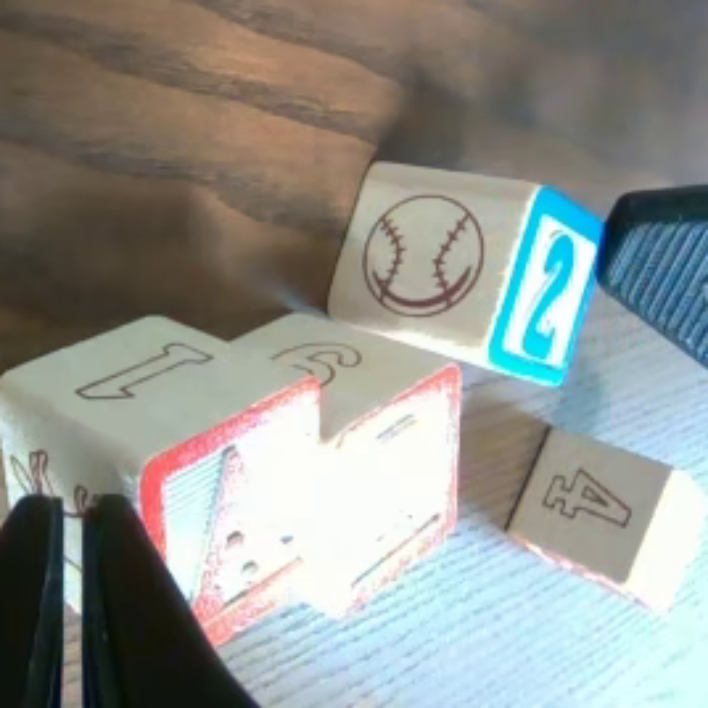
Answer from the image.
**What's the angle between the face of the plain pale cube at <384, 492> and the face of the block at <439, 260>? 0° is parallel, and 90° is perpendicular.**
87°

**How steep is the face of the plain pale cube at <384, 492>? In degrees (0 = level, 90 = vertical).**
1°

